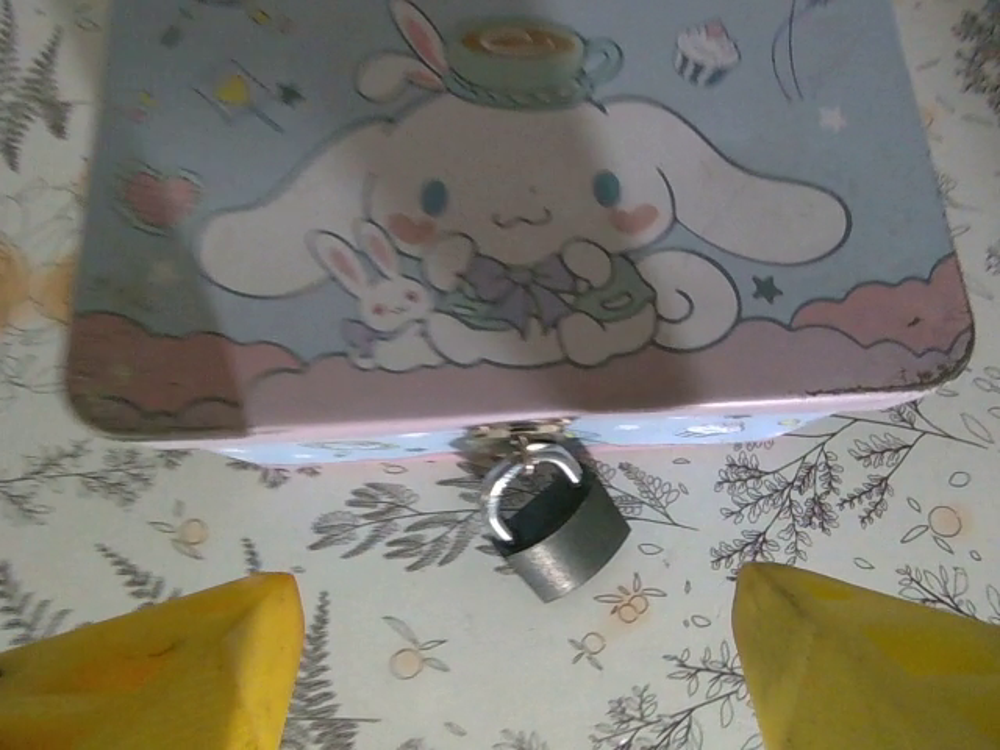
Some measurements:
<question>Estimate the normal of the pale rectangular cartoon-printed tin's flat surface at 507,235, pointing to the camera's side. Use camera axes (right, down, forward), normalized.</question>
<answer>x=-0.02, y=-0.25, z=-0.97</answer>
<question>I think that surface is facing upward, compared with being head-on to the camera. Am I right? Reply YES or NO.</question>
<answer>YES</answer>
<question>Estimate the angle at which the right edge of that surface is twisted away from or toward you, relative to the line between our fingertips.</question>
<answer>0°</answer>
